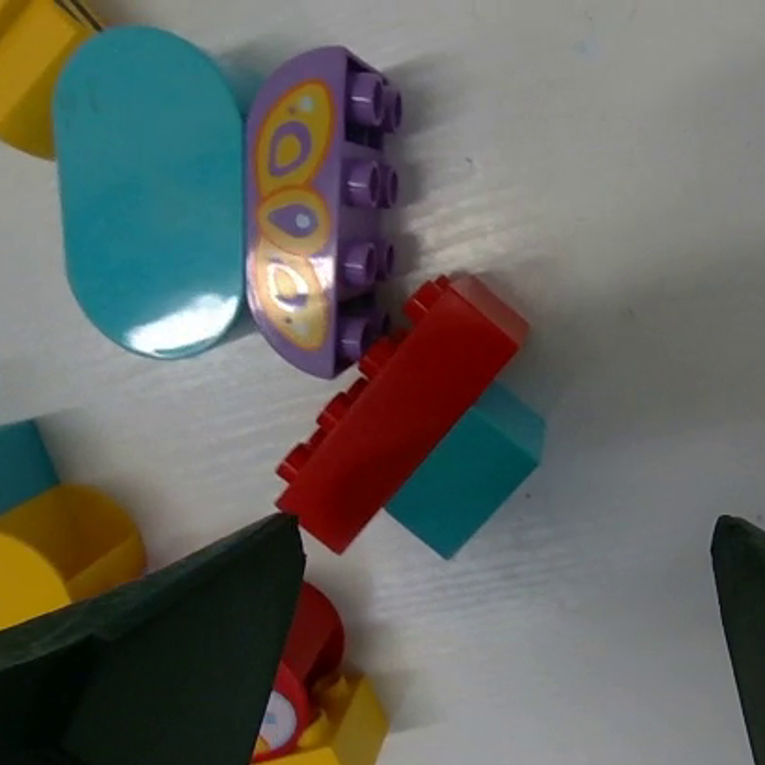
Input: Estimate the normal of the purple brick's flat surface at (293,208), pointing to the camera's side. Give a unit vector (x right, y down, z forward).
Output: [-0.26, 0.22, -0.94]
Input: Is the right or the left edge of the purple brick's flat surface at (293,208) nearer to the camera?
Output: Right.
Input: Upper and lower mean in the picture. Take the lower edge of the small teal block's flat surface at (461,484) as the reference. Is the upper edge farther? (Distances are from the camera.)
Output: Nope.
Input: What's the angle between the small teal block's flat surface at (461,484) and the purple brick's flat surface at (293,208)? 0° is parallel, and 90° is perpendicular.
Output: 7 deg.
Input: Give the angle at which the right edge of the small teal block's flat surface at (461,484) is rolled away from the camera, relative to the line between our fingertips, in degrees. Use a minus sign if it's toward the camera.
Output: 3
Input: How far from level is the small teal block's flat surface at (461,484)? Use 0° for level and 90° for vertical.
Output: 7 deg.
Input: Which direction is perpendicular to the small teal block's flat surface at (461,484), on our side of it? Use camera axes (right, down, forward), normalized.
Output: [-0.16, 0.29, -0.95]
